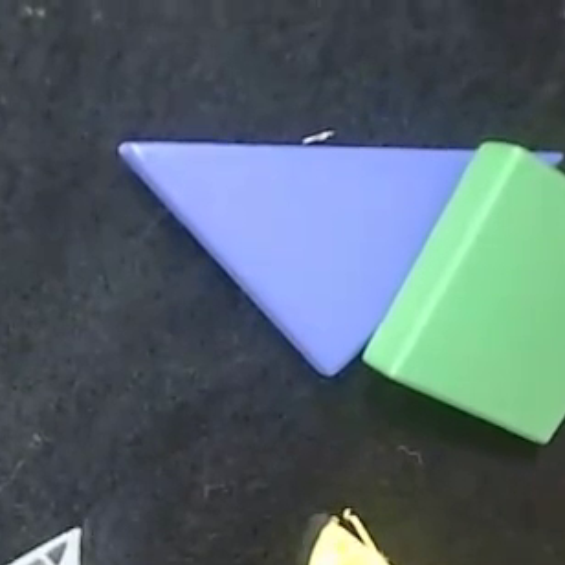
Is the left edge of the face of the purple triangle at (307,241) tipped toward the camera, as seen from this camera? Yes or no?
yes

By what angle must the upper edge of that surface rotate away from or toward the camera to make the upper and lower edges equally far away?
turn it away from the camera by 1 deg

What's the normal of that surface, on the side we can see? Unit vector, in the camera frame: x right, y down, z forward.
(0.12, 0.06, -0.99)

